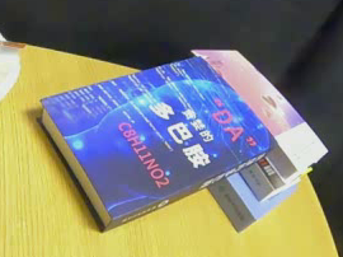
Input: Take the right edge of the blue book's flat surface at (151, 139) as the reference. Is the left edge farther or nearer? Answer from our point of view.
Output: Nearer
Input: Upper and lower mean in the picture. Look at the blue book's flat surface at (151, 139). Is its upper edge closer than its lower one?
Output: No
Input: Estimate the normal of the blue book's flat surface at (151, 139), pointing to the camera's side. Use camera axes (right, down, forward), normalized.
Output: [0.34, -0.60, -0.72]
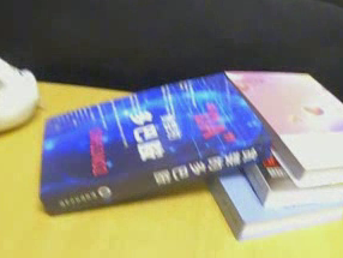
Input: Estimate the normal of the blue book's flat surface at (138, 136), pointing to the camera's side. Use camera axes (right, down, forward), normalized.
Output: [-0.17, -0.78, -0.60]
